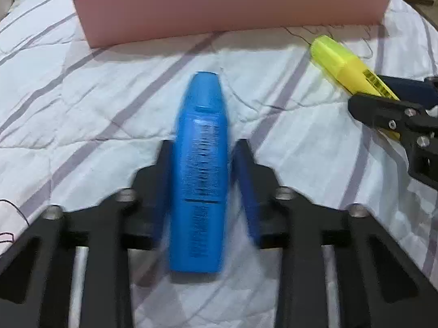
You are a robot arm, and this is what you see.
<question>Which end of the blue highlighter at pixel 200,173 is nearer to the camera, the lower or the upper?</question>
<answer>lower</answer>
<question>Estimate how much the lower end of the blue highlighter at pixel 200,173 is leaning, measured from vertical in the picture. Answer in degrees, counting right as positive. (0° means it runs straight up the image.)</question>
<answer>-3</answer>
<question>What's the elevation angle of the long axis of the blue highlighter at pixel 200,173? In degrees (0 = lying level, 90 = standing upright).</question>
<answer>5 degrees</answer>
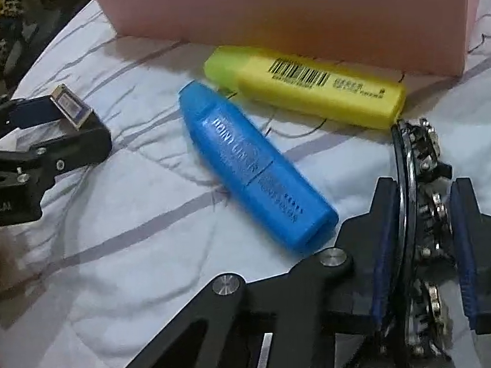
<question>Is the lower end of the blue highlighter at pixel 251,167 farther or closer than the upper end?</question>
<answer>closer</answer>
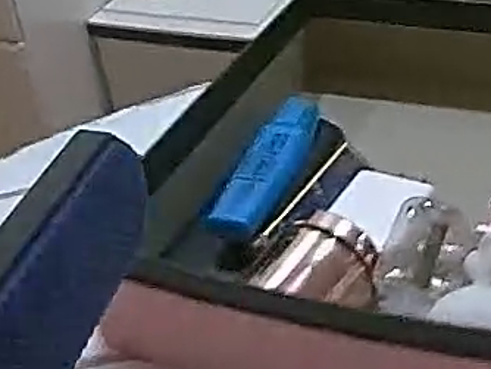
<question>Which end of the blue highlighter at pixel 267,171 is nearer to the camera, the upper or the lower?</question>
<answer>lower</answer>
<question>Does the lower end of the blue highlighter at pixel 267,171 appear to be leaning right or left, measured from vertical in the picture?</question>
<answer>left</answer>
